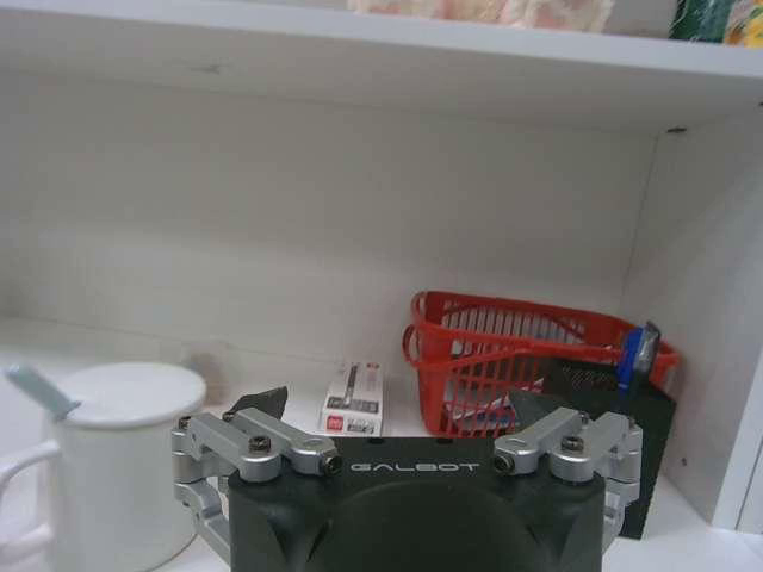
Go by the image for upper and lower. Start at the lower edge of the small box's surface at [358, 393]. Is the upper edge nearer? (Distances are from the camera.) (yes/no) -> No.
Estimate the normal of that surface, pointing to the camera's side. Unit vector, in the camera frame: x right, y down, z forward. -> (0.11, -0.97, -0.19)
